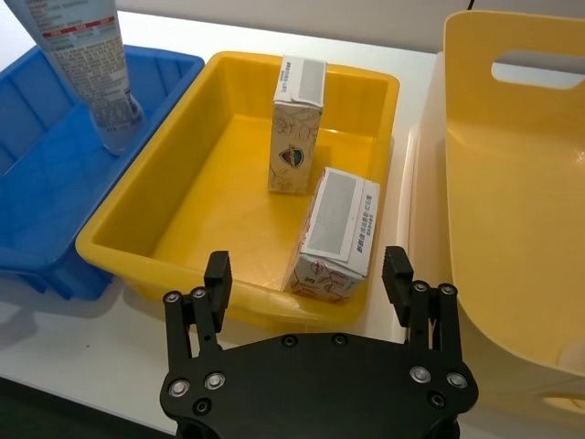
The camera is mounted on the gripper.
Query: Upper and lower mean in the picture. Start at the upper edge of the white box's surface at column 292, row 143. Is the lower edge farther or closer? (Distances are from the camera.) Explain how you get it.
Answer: Normal (right, down, forward): [-0.18, 0.77, -0.61]
Result: Farther.
